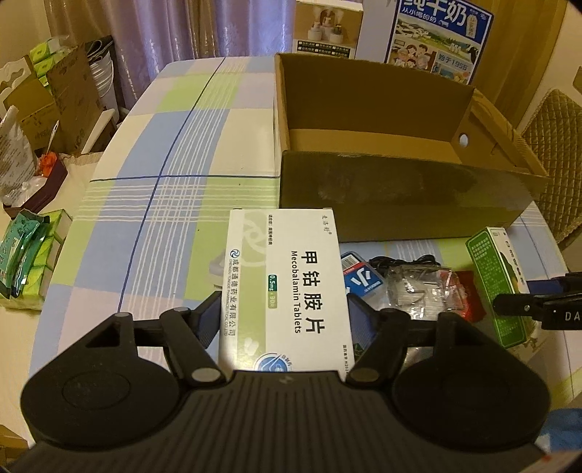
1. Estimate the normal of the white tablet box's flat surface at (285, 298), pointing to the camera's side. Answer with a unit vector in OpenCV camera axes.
[0.05, -0.55, -0.84]
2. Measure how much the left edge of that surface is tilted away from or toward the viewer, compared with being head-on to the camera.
Toward the viewer by 2 deg
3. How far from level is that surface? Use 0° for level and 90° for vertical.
1 deg
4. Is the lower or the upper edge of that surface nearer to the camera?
The lower edge
